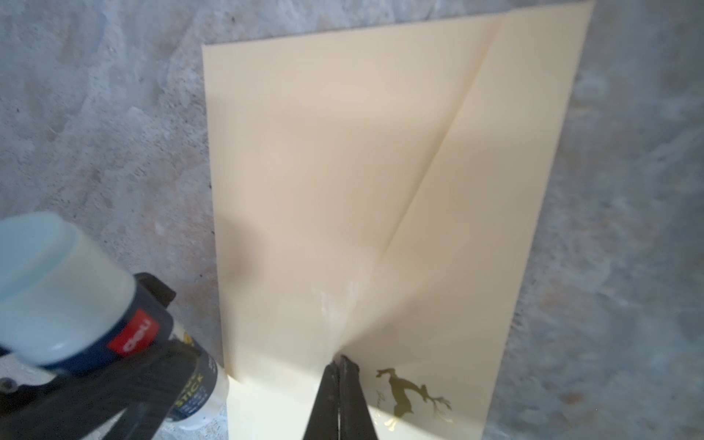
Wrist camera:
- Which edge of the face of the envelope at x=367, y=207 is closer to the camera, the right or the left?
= Right
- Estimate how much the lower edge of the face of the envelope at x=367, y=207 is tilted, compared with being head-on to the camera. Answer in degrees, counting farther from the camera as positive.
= 7
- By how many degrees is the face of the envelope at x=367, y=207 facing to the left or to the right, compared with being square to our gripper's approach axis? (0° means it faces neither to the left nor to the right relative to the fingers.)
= Left by 20 degrees
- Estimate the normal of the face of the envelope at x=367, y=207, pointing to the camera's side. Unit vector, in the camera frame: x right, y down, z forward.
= [-0.27, 0.17, -0.95]
